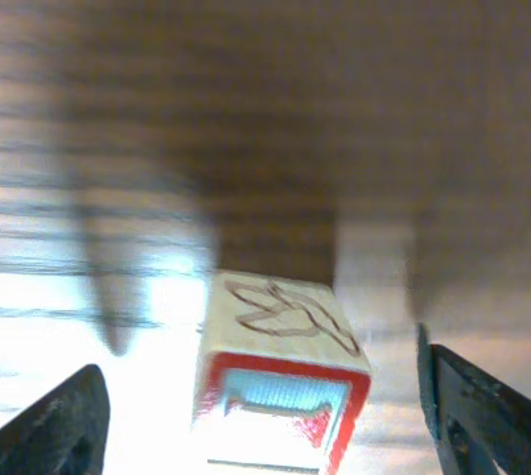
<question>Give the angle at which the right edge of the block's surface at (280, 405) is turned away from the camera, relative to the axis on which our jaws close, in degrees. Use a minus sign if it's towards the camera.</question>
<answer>2</answer>
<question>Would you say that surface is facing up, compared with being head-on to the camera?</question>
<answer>No.</answer>
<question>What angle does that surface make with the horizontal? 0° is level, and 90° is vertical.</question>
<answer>2°.</answer>
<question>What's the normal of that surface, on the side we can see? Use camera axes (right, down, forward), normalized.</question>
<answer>(0.06, 0.35, -0.94)</answer>
